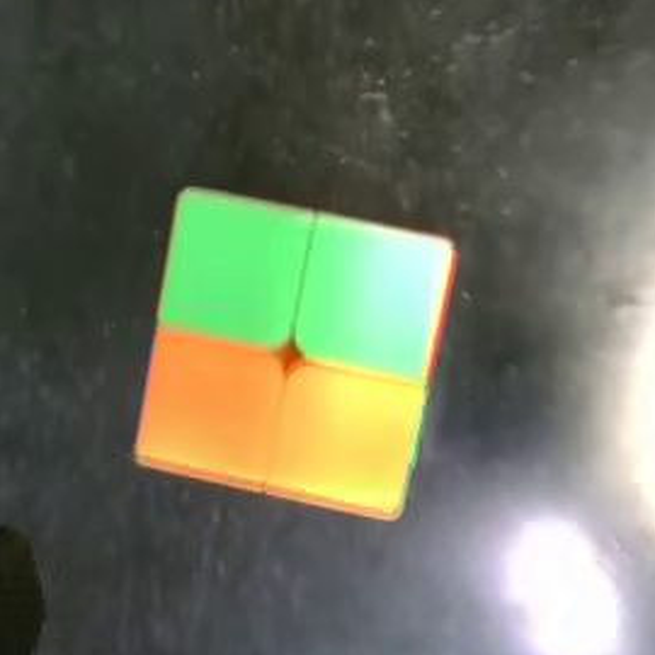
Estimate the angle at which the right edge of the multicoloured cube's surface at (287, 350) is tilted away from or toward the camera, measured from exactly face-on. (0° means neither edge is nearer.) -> toward by 12 deg
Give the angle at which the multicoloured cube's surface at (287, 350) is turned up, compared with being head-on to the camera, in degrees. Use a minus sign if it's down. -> -10
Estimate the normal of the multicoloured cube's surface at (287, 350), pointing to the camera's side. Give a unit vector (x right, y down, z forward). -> [-0.15, 0.14, -0.98]
